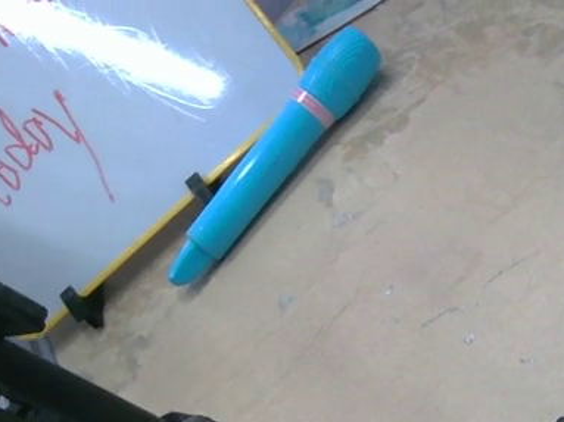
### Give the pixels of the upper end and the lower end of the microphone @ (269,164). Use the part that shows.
(370,40) and (172,282)

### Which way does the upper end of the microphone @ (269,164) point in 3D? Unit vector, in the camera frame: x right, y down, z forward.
(0.64, -0.77, 0.01)

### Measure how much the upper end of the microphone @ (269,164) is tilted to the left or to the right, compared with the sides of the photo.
to the right by 39°

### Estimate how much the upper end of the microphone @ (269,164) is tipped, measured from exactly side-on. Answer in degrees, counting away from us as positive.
3

